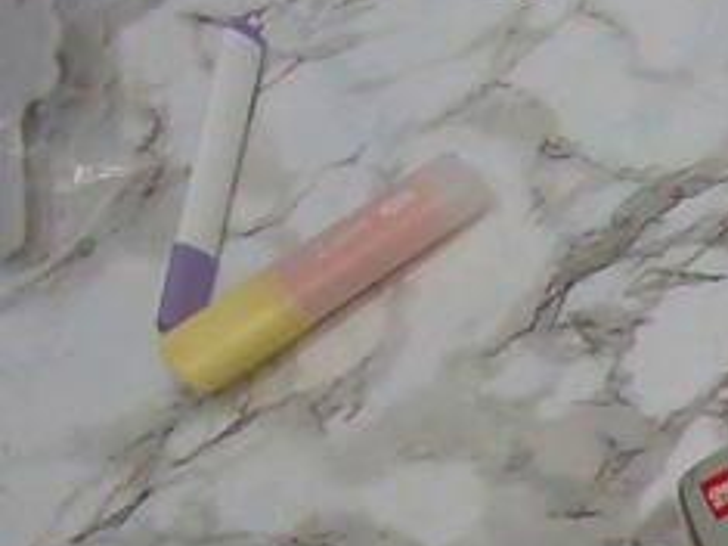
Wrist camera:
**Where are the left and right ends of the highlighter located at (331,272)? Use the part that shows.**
(179,375) and (475,174)

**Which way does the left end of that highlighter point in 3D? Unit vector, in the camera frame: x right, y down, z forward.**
x=-0.79, y=0.60, z=0.07

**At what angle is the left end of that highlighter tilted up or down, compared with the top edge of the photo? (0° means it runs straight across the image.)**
34° down.

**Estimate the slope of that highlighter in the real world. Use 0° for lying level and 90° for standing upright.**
2°.

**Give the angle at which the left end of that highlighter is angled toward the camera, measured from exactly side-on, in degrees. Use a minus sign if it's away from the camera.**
-5

